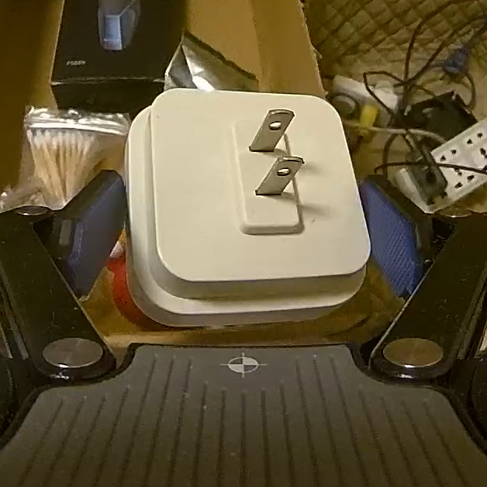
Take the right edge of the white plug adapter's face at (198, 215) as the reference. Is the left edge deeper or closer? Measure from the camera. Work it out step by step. Normal (right, down, forward): (0.25, -0.37, -0.90)
Result: Closer
